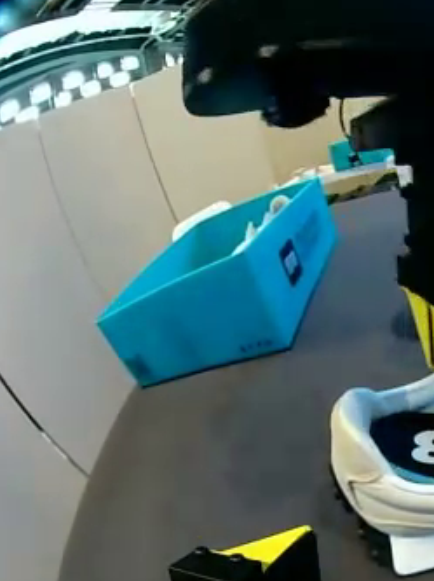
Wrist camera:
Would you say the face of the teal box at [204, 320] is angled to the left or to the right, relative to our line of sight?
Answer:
Left
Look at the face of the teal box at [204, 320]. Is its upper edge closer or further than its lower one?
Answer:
Closer
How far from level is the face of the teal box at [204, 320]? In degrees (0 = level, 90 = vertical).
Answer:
89°
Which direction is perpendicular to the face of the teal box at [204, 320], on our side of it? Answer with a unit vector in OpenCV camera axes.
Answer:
(-0.39, 0.51, -0.77)
